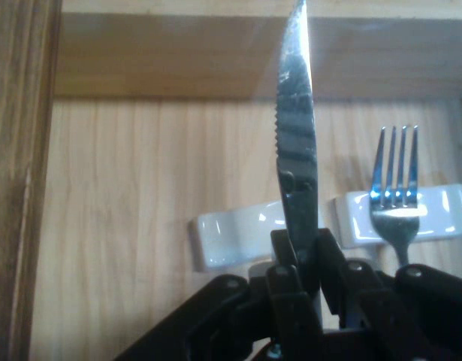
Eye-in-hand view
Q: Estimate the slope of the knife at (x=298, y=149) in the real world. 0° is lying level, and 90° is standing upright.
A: 23 degrees
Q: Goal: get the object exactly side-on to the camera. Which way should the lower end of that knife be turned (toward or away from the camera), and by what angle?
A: turn it toward the camera by 3 degrees
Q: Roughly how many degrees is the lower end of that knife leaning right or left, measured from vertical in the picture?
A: right by 2 degrees
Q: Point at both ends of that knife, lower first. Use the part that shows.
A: (x=304, y=292) and (x=293, y=1)
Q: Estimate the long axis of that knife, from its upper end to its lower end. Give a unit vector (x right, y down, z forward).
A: x=0.06, y=0.99, z=0.11
